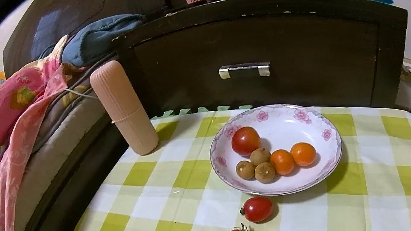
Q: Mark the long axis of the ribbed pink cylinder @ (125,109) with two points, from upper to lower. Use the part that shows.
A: (101,65) and (151,152)
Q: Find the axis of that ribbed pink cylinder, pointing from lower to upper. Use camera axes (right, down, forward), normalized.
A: [-0.28, -0.81, -0.52]
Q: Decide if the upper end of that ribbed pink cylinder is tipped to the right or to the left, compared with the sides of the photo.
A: To the left
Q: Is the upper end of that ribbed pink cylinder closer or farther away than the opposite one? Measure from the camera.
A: Closer
